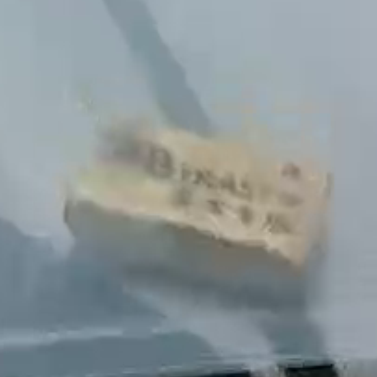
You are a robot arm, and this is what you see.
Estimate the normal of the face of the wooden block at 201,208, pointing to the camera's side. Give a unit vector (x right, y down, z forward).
[0.21, 0.67, -0.71]

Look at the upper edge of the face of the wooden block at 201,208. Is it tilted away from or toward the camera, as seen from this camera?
toward the camera

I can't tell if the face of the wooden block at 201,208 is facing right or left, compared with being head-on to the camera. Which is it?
right

